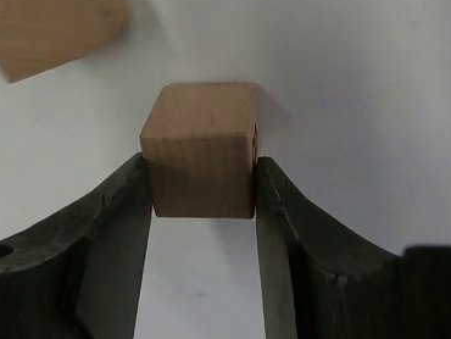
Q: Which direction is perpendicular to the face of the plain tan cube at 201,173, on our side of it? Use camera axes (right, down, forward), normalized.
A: (-0.06, 0.62, -0.78)
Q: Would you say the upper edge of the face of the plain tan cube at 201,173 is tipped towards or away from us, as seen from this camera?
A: towards
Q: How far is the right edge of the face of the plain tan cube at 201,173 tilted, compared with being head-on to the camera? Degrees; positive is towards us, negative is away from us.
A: 7
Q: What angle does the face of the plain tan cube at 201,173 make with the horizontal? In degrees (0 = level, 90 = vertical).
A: 5 degrees
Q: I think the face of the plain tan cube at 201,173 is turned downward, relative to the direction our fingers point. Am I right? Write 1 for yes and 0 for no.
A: 0
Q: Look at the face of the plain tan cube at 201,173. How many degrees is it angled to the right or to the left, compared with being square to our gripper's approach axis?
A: 3 degrees left
